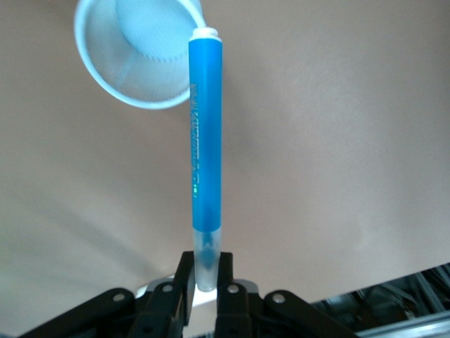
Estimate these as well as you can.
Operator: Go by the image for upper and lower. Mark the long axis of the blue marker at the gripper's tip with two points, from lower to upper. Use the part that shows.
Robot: (x=207, y=291) and (x=205, y=27)
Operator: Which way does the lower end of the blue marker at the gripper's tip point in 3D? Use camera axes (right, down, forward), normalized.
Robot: x=-0.01, y=0.95, z=0.32
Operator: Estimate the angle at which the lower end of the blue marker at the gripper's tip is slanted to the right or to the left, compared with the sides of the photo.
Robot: 1° right
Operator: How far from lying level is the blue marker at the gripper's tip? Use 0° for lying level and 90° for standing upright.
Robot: 22°
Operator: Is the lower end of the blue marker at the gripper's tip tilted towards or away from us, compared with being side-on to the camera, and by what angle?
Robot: 21° away
